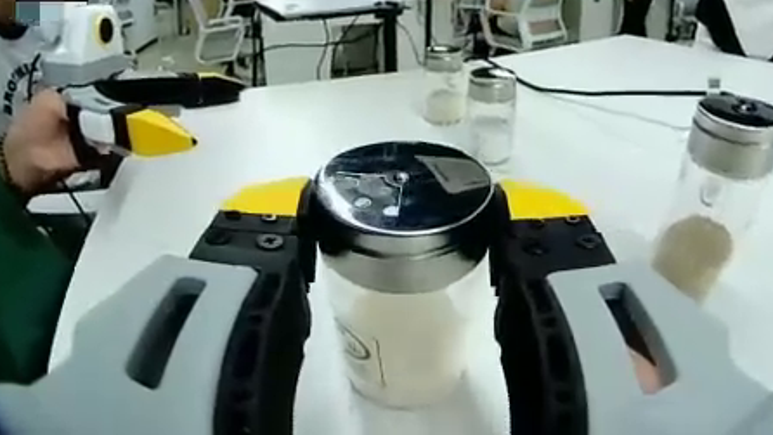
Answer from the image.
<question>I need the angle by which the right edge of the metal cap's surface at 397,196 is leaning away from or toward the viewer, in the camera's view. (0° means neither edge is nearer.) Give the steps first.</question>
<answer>Normal (right, down, forward): [-0.06, -0.76, -0.65]
Result: Toward by 4 deg.</answer>
